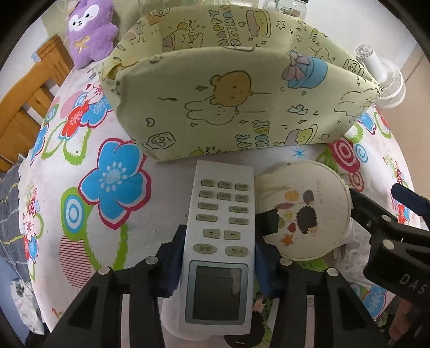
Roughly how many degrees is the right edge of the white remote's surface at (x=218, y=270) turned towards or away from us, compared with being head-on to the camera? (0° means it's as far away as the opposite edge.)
away by 4°

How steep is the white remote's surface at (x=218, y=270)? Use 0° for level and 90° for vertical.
16°

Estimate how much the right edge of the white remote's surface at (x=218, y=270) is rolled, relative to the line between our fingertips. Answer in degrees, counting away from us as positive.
3

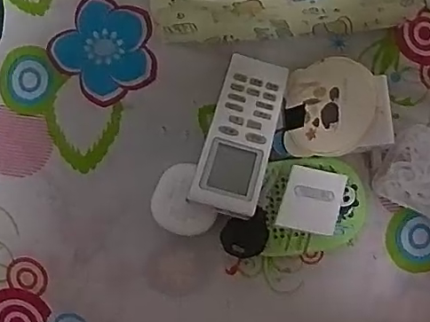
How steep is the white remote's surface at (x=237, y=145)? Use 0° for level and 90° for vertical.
12°

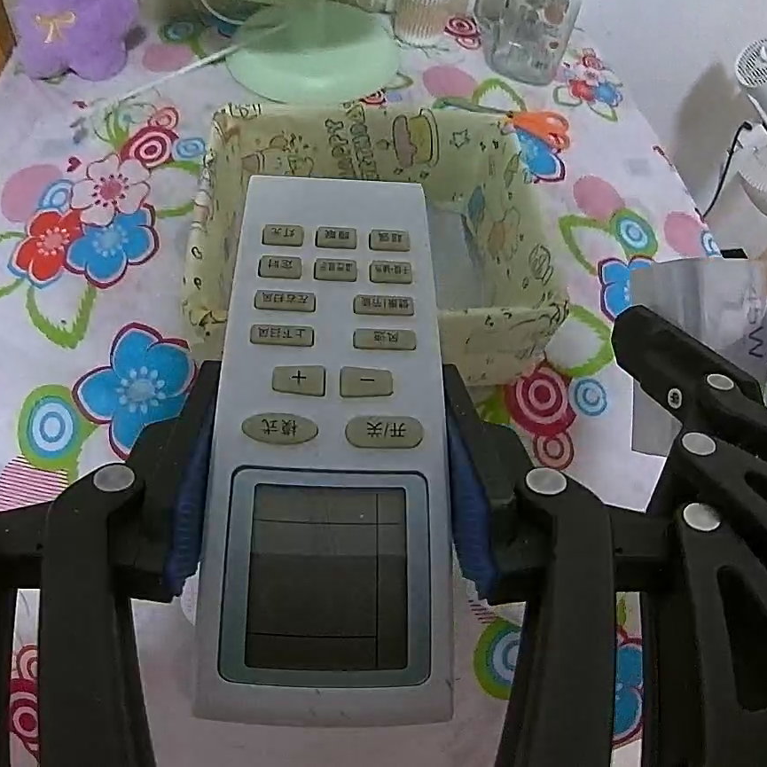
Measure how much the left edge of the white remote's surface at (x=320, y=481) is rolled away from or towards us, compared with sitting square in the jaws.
towards by 1°

